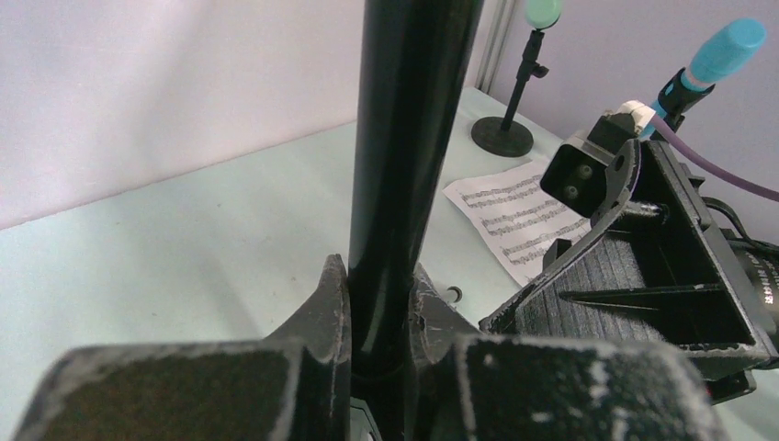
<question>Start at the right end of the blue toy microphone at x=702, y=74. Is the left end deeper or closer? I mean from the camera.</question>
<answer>deeper</answer>
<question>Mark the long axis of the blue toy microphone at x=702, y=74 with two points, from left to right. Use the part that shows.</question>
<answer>x=655, y=116 and x=760, y=22</answer>
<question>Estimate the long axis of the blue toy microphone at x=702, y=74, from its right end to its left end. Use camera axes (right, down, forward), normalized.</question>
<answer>(0.05, 0.29, 0.96)</answer>
